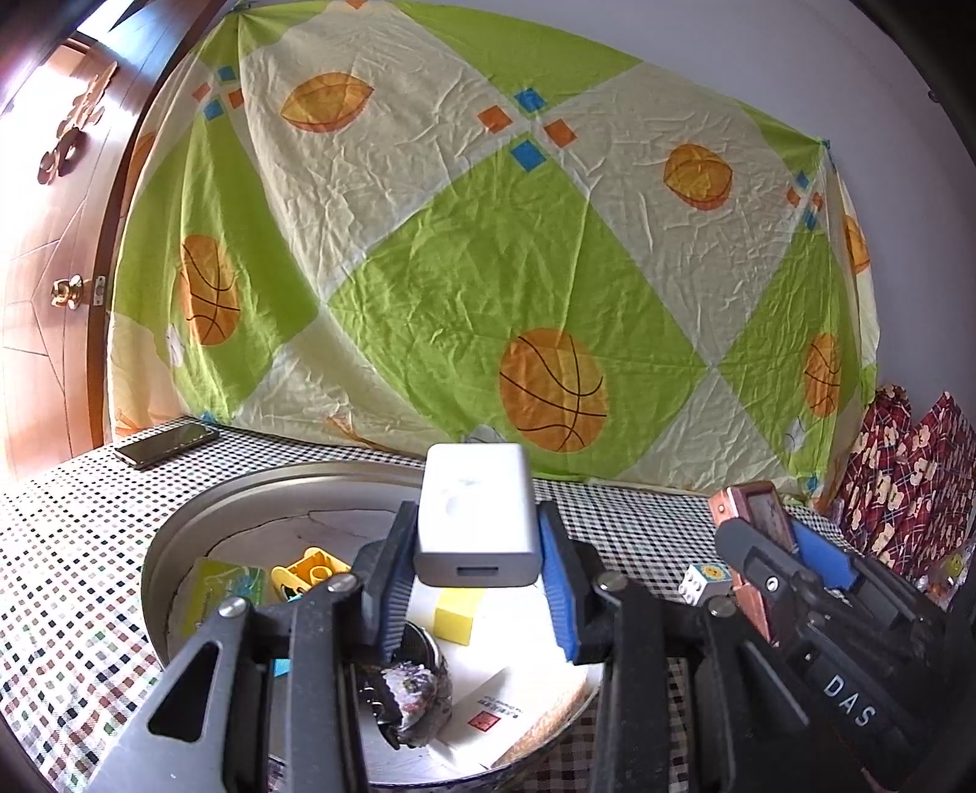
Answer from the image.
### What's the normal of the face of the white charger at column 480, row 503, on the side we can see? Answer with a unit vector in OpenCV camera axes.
(-0.03, -0.81, -0.58)

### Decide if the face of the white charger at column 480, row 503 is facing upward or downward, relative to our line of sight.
Up.

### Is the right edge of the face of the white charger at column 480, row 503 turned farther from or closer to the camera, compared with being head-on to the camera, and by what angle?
Closer by 3 degrees.

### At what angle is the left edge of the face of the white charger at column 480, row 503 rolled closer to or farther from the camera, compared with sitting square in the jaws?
Farther by 4 degrees.

